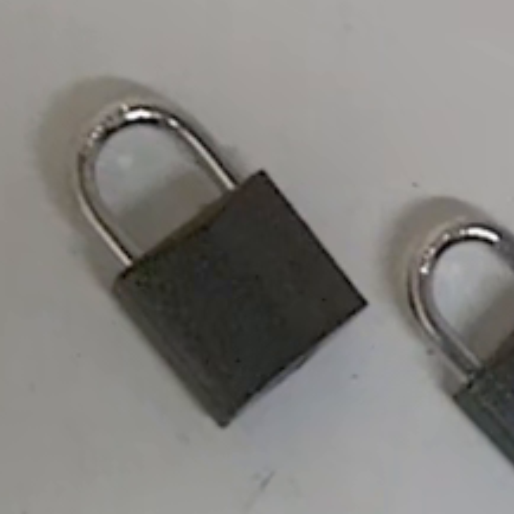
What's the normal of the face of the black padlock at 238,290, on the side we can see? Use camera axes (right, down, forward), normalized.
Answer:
x=0.26, y=-0.26, z=-0.93
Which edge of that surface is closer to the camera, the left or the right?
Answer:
The left edge.
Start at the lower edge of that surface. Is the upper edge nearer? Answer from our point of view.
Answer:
No.
